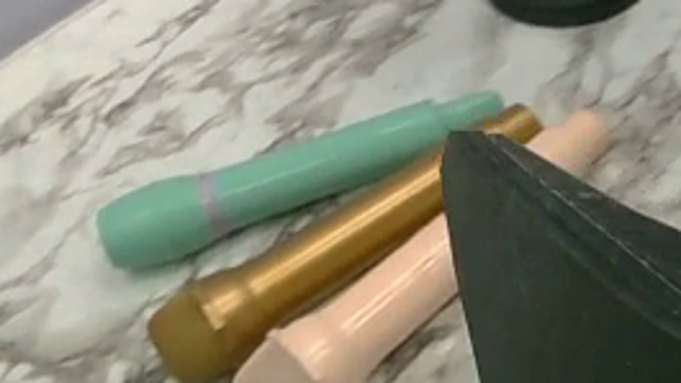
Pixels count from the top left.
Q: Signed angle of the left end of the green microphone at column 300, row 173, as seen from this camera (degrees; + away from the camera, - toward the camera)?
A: 0
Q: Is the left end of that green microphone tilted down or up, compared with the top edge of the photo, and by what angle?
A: Down by 20 degrees
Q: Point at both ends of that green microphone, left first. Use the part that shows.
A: column 103, row 246 and column 501, row 99
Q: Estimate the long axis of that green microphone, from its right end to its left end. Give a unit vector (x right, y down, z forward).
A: [-0.94, 0.35, -0.03]
